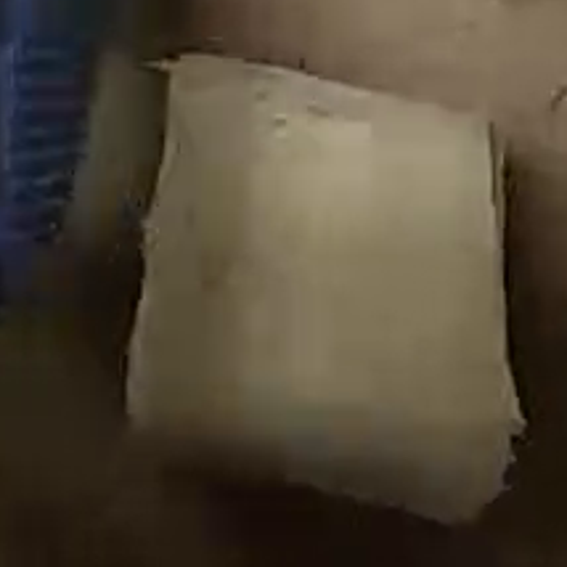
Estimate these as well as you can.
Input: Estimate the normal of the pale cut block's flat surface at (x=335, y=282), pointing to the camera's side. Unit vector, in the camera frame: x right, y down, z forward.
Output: x=0.16, y=-0.13, z=-0.98
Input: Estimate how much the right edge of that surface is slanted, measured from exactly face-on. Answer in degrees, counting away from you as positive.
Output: 11
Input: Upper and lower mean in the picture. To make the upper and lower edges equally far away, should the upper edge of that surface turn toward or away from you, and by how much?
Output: turn it 8 degrees toward me
